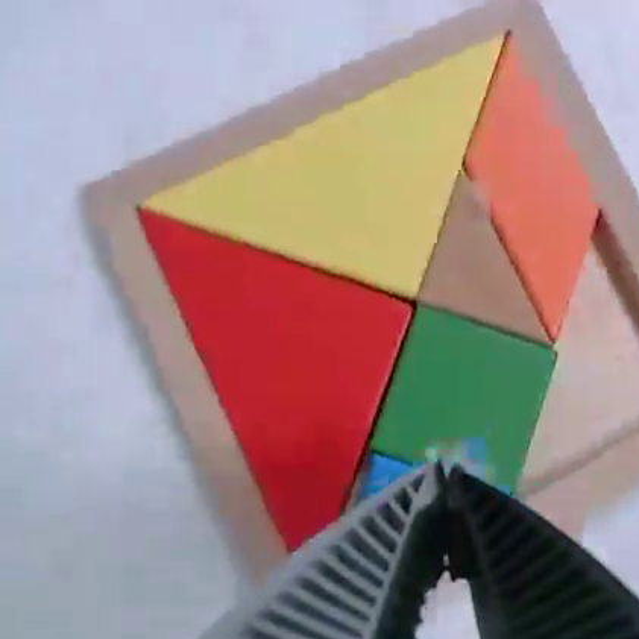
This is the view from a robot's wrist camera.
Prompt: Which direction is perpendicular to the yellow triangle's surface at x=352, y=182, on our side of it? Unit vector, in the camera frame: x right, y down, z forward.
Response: [-0.15, -0.12, -0.98]

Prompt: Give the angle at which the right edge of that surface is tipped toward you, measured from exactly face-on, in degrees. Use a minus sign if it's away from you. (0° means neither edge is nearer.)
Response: 6

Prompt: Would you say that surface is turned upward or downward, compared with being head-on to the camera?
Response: upward

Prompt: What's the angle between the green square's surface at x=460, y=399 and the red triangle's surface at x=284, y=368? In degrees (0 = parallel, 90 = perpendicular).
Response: 3 degrees

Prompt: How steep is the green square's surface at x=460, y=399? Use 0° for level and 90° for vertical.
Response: 3 degrees

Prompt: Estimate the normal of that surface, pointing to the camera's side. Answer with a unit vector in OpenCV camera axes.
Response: [-0.16, -0.12, -0.98]

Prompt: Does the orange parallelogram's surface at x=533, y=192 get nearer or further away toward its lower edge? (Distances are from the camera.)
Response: nearer

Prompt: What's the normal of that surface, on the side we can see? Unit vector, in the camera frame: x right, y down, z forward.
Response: [-0.13, -0.13, -0.98]

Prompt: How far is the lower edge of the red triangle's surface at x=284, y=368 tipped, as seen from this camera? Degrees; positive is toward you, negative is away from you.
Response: 1

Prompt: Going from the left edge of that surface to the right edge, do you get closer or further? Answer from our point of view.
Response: closer

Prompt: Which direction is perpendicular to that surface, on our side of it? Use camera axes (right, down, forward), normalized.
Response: [-0.18, -0.08, -0.98]

